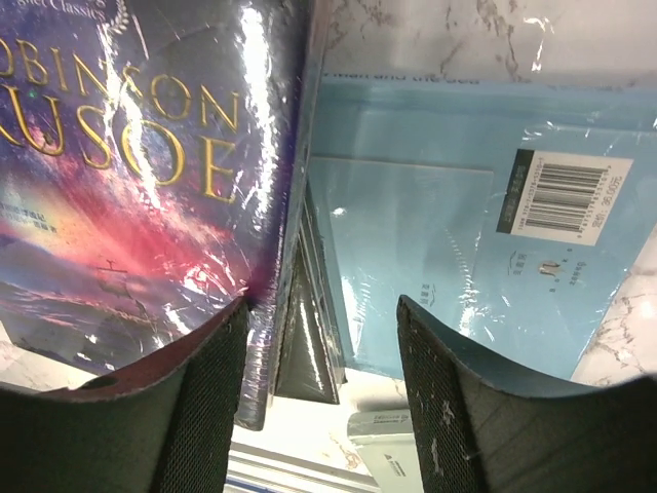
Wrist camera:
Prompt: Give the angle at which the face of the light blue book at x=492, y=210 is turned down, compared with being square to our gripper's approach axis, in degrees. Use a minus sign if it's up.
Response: -12

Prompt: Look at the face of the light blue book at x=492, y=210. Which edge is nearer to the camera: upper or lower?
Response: upper

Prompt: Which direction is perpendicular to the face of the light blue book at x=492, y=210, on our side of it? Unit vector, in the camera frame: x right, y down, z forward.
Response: (-0.26, 0.59, -0.77)

